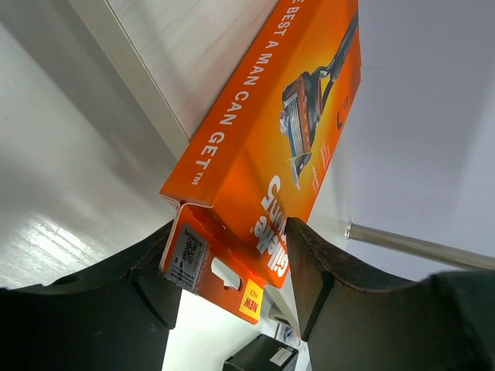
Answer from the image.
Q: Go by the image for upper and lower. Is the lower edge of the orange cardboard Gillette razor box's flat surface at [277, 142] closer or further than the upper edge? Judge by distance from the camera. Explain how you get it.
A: Normal (right, down, forward): (0.84, 0.16, -0.52)
Result: further
